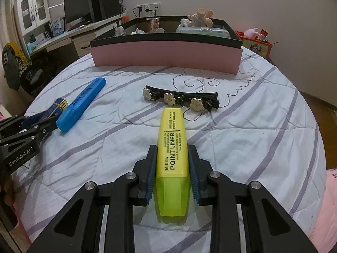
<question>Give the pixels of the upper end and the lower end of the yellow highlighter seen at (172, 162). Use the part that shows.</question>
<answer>(172, 108) and (173, 216)</answer>
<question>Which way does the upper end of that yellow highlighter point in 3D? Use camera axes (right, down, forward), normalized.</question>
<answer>(0.00, -0.77, 0.64)</answer>
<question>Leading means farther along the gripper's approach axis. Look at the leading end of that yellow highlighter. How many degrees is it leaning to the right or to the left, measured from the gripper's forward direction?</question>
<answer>1 degree to the left</answer>
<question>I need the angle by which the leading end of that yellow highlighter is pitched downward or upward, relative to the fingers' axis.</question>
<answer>31 degrees upward</answer>
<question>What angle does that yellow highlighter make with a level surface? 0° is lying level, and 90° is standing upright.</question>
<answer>3 degrees</answer>
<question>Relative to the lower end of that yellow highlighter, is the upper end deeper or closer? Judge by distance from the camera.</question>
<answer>deeper</answer>
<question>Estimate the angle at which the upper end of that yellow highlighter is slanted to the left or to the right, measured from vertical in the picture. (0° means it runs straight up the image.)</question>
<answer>1 degree to the left</answer>
